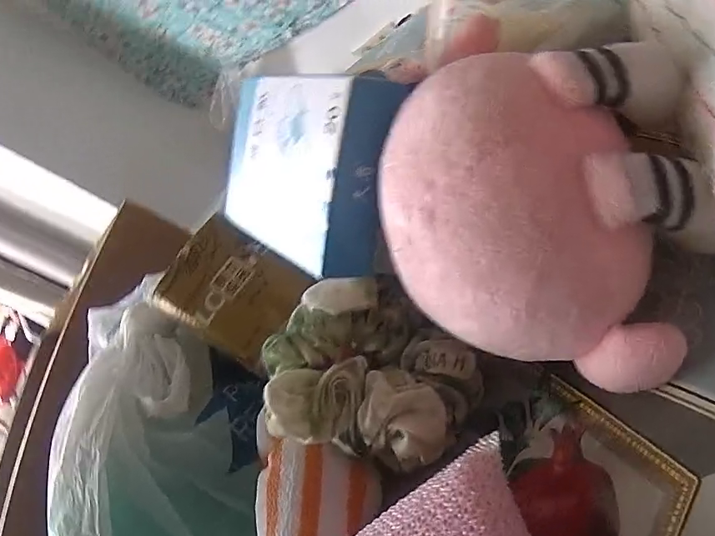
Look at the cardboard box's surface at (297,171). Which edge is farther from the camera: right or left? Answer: The left edge.
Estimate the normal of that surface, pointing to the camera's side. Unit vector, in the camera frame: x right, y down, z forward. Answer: [-0.86, 0.04, -0.51]
